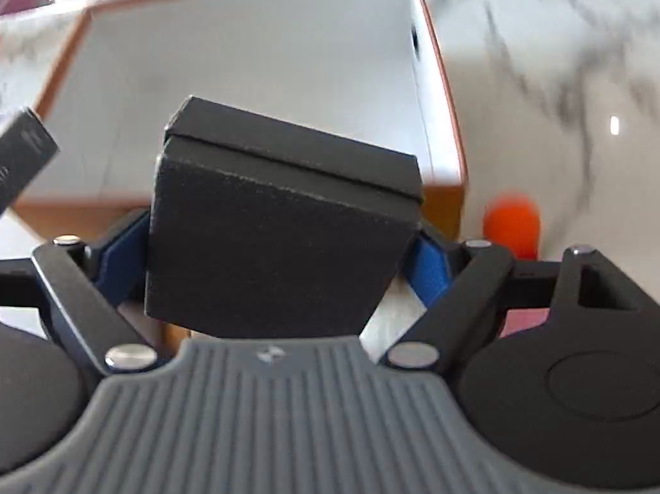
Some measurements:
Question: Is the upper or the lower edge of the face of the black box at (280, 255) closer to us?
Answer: The upper edge.

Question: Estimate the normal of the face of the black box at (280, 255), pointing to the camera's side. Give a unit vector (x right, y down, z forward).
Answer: (-0.02, 0.61, -0.79)

